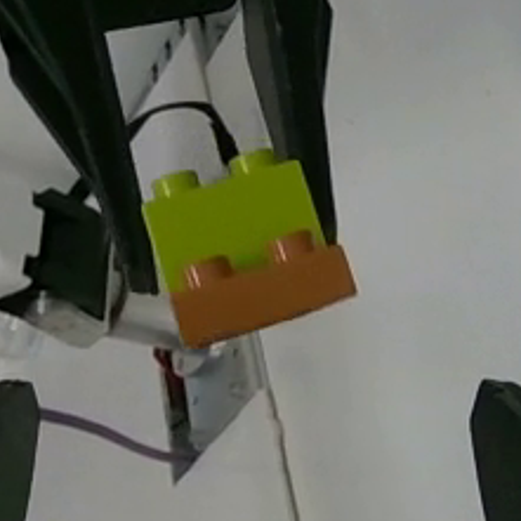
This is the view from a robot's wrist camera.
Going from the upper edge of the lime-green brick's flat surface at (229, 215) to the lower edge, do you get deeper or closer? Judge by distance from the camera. Closer.
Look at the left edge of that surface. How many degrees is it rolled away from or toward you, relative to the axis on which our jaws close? Toward by 1 degree.
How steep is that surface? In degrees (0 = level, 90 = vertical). 60 degrees.
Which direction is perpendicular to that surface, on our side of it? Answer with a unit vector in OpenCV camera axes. (0.02, -0.27, -0.96)
